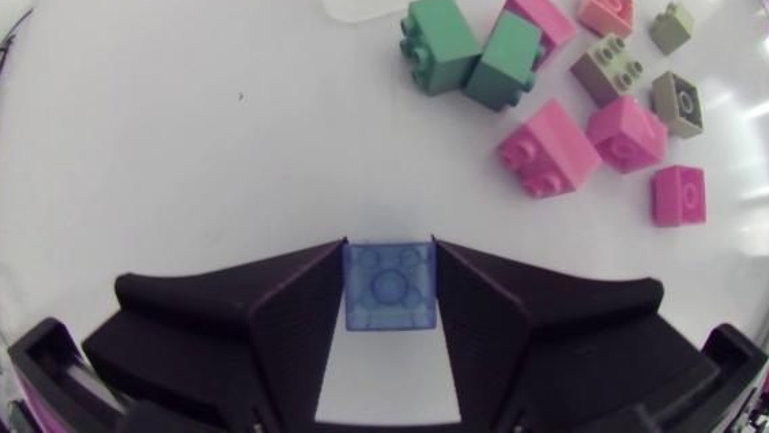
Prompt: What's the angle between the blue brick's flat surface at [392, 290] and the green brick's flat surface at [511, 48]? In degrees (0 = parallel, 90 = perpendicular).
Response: 0°

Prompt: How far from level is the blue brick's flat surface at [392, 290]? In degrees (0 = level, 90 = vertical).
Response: 1°

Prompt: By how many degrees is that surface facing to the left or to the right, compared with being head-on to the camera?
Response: 0°

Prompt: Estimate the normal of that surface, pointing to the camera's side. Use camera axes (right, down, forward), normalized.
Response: [-0.02, -0.02, -1.00]

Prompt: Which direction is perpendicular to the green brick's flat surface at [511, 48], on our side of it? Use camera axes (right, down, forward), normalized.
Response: [-0.02, -0.02, -1.00]

